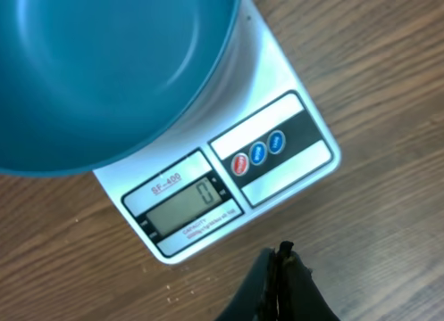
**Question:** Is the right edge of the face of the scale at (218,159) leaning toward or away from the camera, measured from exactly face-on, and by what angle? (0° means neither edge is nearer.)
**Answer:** toward the camera by 10°

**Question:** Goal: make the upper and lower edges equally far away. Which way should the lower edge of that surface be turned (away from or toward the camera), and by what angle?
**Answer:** turn it toward the camera by 11°

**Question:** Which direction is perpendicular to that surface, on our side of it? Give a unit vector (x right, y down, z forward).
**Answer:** [-0.16, 0.18, -0.97]

